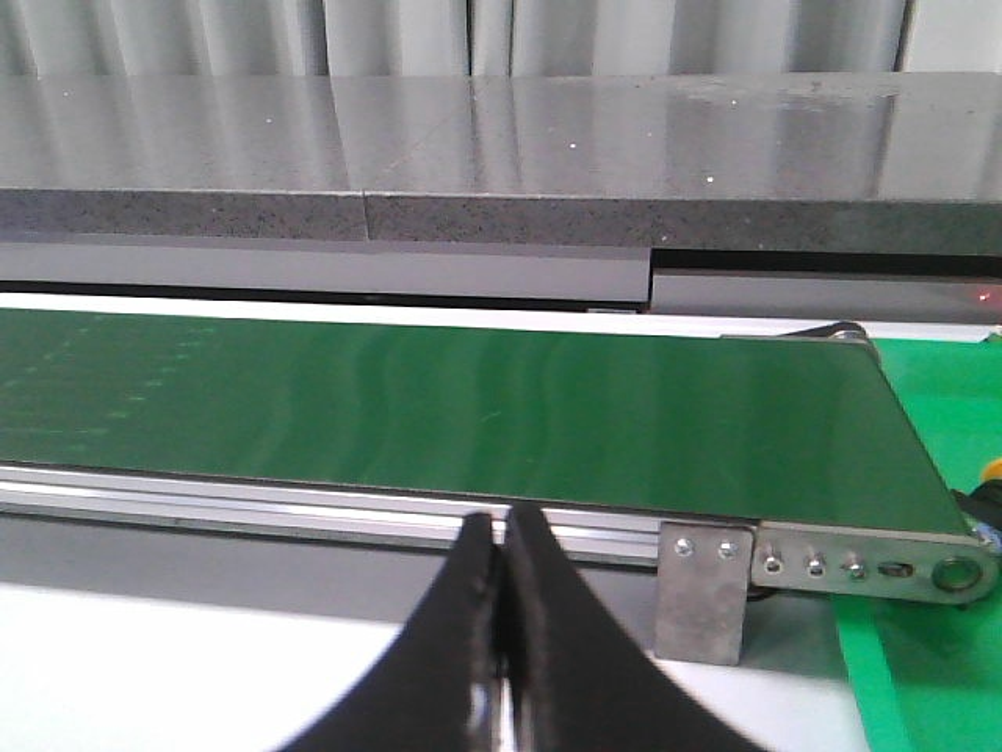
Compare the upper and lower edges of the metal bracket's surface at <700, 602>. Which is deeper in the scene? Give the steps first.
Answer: Normal (right, down, forward): x=-0.16, y=0.49, z=-0.86
Result: the lower edge
